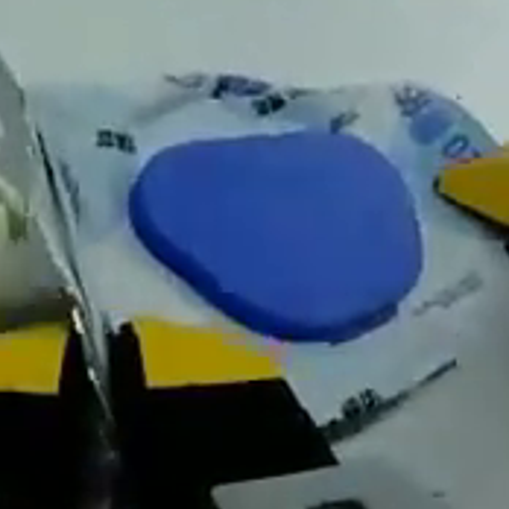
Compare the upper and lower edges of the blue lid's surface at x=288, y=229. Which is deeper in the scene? Upper
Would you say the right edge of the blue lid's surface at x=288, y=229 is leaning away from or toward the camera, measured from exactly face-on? Away
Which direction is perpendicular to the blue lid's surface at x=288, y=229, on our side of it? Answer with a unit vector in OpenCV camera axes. (0.52, -0.41, -0.75)
